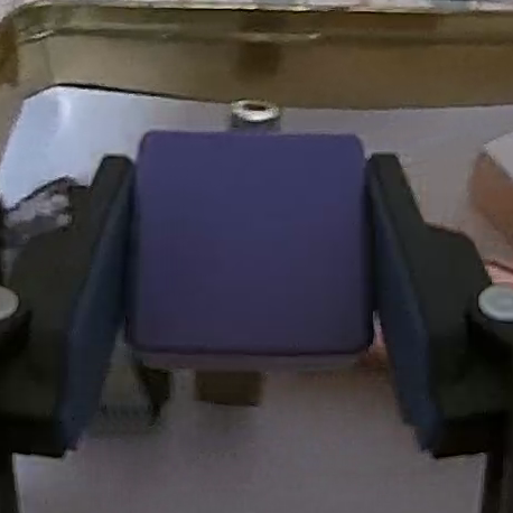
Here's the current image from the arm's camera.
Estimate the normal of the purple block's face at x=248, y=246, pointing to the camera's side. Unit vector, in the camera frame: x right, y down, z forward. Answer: x=0.00, y=-0.28, z=-0.96
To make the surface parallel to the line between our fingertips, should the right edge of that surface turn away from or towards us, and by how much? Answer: turn it away from us by 1°
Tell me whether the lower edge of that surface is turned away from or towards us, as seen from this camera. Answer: towards
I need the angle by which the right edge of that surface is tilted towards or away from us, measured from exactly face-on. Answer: 0°
